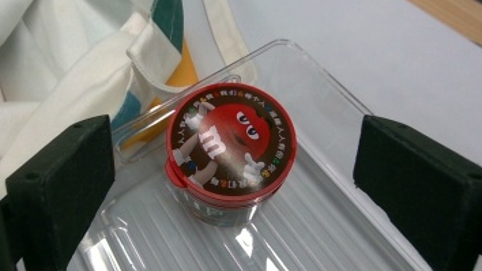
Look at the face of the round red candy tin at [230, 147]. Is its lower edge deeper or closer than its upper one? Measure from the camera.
closer
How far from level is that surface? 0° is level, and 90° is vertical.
2 deg
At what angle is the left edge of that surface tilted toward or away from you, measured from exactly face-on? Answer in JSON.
{"direction": "toward", "degrees": 3}
